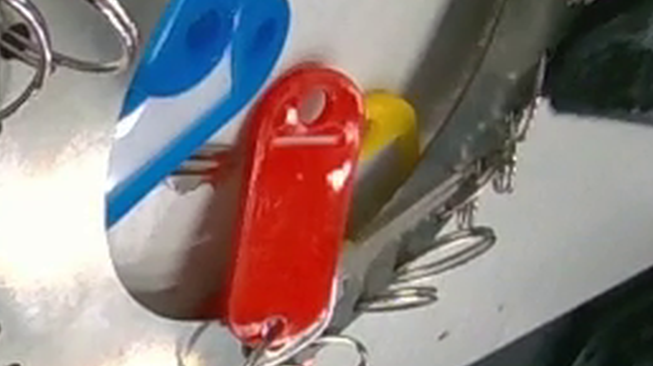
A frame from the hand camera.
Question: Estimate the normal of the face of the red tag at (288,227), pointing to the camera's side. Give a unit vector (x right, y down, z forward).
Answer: (0.64, 0.41, -0.65)

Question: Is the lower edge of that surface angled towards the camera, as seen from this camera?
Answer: No.

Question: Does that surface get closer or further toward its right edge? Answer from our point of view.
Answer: Further.

